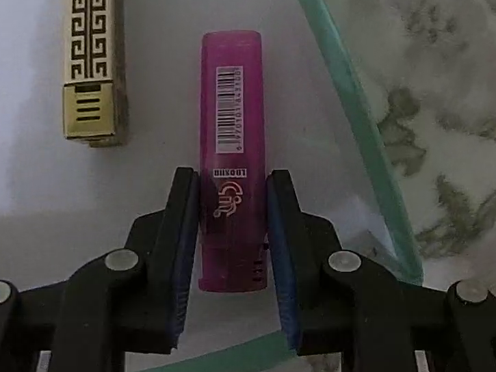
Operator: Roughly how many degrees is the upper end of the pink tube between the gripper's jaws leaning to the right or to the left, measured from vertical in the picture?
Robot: 1 deg to the left
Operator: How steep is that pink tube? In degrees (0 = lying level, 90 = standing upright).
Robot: 0 deg
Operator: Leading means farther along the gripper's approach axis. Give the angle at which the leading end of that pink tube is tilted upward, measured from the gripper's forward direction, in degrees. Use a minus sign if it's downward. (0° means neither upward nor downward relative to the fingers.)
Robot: 61
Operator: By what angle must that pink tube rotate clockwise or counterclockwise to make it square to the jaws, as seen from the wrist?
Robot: turn it 1 deg clockwise
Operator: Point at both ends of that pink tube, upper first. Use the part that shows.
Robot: [229, 31] and [233, 291]
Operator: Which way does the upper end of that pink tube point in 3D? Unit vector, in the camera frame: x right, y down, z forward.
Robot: [-0.02, -1.00, -0.03]
